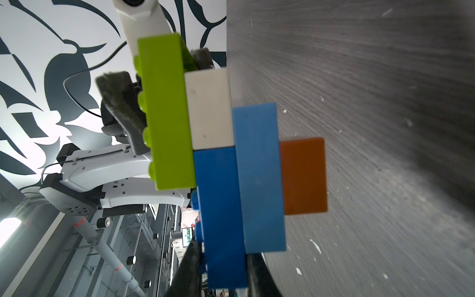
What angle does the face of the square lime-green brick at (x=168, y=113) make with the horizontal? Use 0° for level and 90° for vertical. 79 degrees
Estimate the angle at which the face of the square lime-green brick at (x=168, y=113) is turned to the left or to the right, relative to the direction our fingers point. To the left by 1 degree
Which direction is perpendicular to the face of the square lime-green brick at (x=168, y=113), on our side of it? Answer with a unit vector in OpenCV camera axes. x=0.01, y=0.08, z=-1.00
